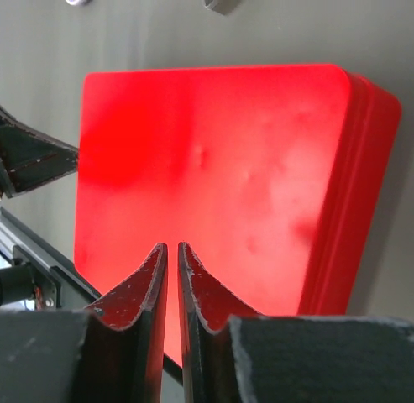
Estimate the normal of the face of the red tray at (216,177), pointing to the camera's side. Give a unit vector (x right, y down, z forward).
x=-0.66, y=0.08, z=-0.75
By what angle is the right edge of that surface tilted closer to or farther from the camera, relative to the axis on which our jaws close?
Closer by 46 degrees
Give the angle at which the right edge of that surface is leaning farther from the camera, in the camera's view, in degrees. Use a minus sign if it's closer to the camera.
-40
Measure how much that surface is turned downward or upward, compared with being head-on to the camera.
Down by 2 degrees
